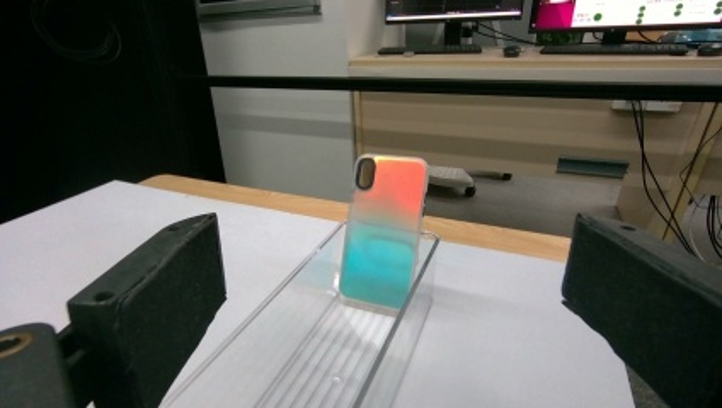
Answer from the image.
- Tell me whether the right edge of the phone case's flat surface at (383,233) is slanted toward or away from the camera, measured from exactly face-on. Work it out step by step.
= Normal (right, down, forward): (-0.35, -0.03, -0.93)
Result: toward the camera
